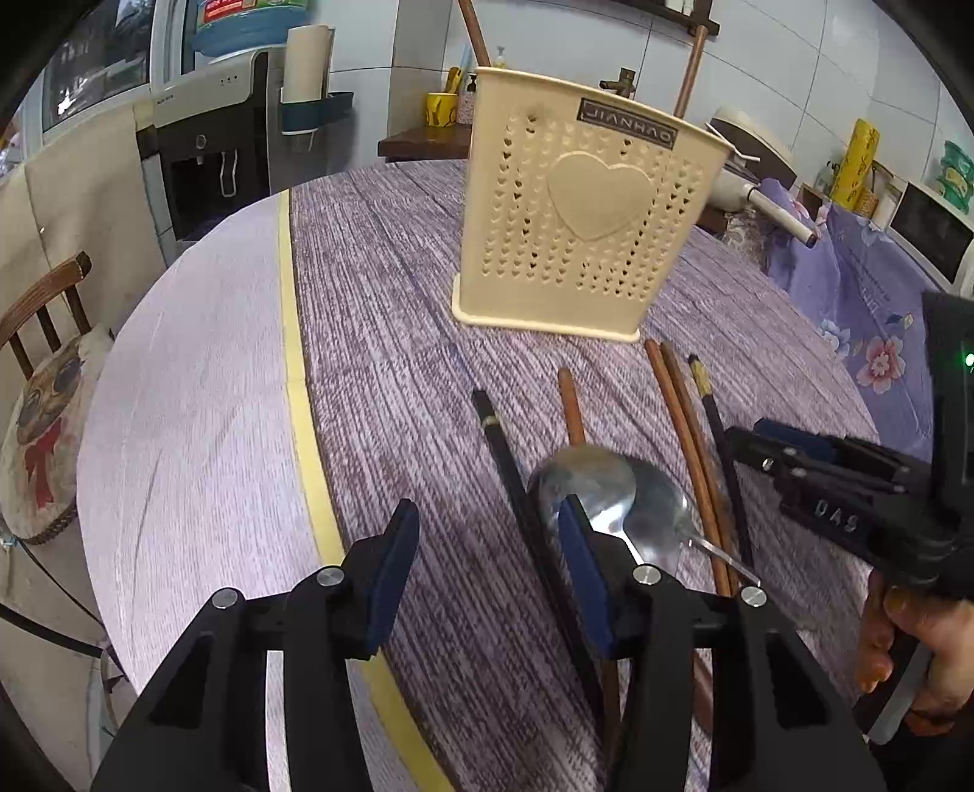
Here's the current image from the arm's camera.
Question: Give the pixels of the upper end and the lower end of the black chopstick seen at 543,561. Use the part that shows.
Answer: 477,389 and 608,729

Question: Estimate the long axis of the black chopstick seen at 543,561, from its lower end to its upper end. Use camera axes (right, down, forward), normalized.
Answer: x=-0.30, y=-0.75, z=0.59

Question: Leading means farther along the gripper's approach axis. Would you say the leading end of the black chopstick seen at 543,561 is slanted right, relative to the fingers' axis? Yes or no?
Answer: no

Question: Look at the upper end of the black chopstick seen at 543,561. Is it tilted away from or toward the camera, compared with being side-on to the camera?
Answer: away from the camera

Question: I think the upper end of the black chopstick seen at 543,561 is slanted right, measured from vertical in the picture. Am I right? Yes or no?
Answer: no

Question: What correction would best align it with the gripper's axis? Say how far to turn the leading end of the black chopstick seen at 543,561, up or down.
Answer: turn it 39° down

